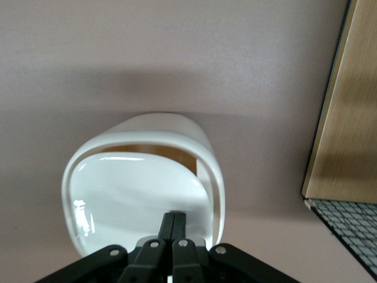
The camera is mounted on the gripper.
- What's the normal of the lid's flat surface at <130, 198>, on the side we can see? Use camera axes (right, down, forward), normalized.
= x=-0.04, y=0.26, z=-0.97
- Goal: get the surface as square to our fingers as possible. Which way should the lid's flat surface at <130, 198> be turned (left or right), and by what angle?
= turn it 1 degree right
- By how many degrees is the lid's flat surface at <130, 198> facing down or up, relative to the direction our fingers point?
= 8 degrees down
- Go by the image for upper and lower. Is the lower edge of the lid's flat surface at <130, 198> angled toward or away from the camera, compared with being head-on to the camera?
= away
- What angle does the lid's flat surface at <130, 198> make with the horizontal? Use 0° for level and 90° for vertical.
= 1 degree
